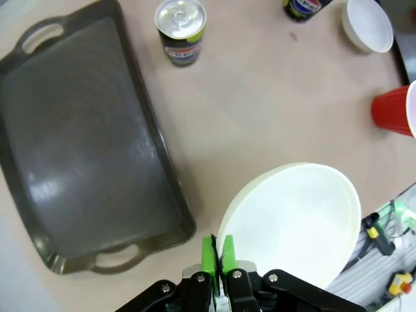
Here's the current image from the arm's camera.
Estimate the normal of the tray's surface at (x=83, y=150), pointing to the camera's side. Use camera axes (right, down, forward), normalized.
x=0.08, y=0.14, z=-0.99

